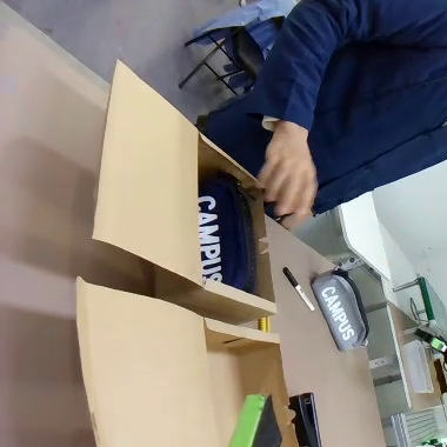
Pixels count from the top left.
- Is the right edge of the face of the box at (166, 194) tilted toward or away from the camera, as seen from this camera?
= Away
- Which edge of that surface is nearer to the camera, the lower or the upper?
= Lower
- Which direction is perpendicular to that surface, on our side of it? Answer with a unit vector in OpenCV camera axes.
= x=0.86, y=-0.30, z=-0.42
